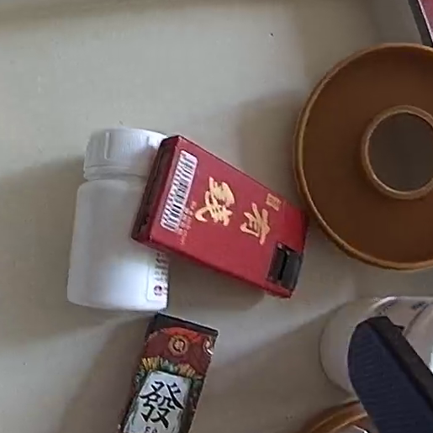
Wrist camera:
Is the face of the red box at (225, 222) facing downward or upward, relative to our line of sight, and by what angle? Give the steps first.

Normal (right, down, forward): (0.67, -0.02, -0.74)
Result: 1 deg upward

